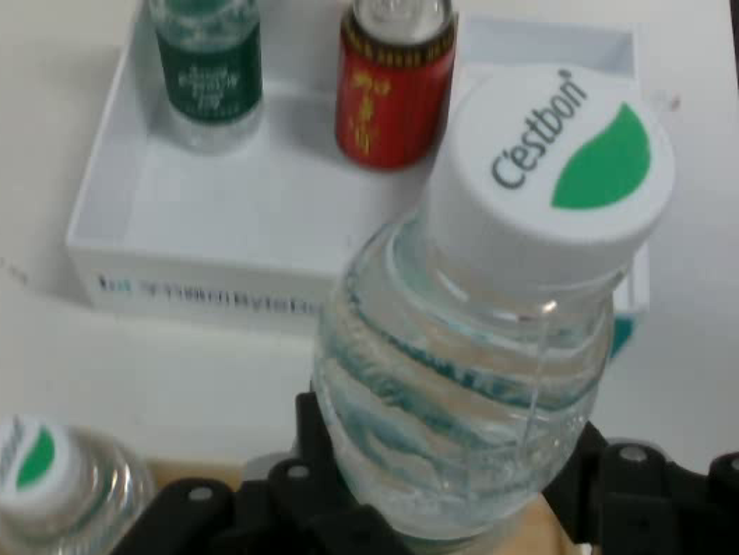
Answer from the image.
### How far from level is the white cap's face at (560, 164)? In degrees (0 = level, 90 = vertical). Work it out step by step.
Normal (right, down, forward): [0.06, -0.47, -0.88]
Up: [0.09, -0.49, -0.87]
Result: 2°

